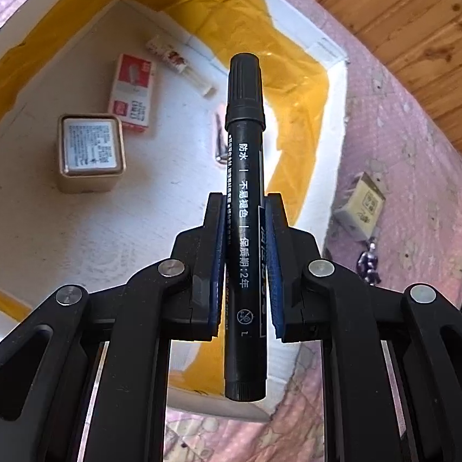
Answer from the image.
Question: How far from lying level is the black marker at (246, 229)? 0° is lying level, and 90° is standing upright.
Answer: 2 degrees.

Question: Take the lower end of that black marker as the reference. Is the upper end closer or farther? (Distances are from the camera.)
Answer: Farther.

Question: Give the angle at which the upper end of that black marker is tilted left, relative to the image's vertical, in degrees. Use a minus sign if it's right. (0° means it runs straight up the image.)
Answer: 0

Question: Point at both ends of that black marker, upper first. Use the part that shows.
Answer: (246, 52) and (244, 402)

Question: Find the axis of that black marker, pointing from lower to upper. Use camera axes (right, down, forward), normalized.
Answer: [0.02, -0.98, 0.18]

